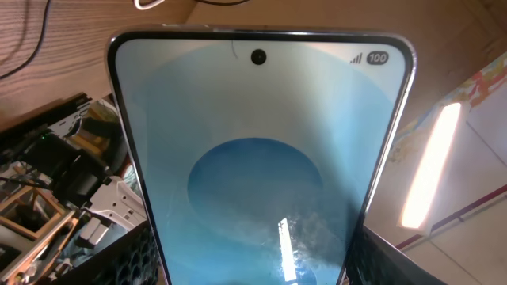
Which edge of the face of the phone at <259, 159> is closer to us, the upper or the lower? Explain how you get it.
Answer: Normal (right, down, forward): [-0.04, 0.48, -0.88]
Result: The upper edge.
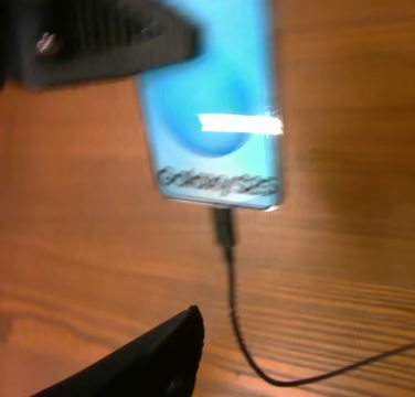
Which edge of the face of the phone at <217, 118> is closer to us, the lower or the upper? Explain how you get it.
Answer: Normal (right, down, forward): [-0.62, 0.31, -0.72]
Result: The upper edge.
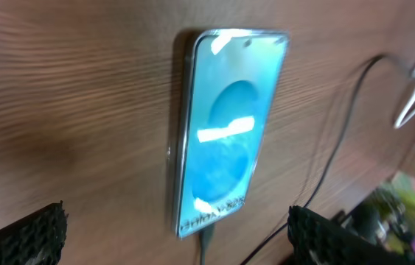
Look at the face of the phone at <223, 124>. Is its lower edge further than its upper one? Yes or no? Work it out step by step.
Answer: Normal (right, down, forward): [0.60, 0.44, -0.67]
Result: Yes.
